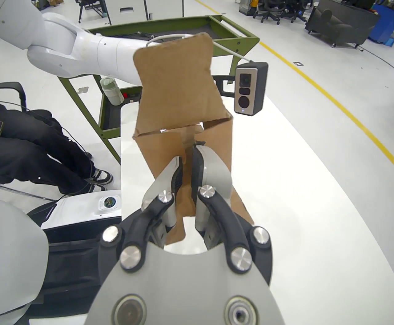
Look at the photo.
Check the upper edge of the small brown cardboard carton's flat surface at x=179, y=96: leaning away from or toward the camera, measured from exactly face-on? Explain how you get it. Normal (right, down, forward): x=0.21, y=0.59, z=-0.78
Result: Toward.
